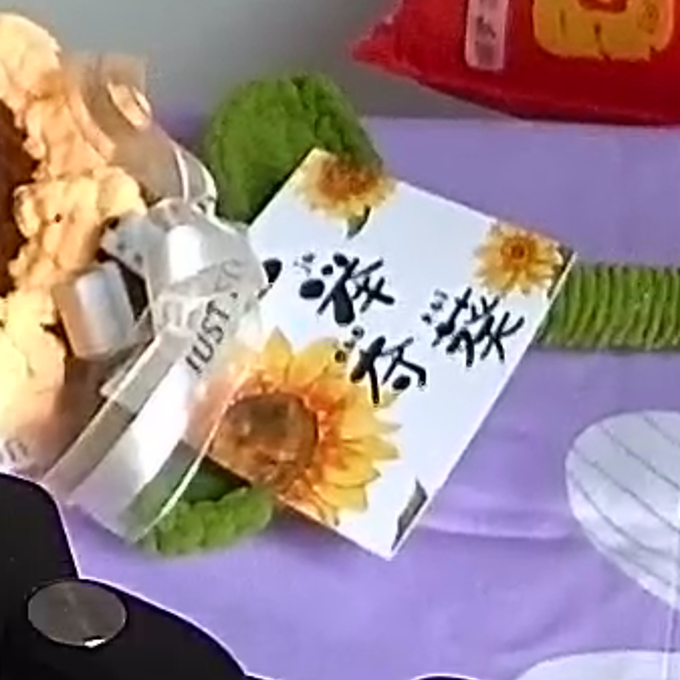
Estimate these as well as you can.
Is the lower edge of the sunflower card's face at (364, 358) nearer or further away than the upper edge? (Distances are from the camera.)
Nearer.

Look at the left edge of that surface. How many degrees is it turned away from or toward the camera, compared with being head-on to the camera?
Toward by 4 degrees.

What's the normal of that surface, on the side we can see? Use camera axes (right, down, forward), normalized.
x=0.04, y=-0.61, z=-0.79

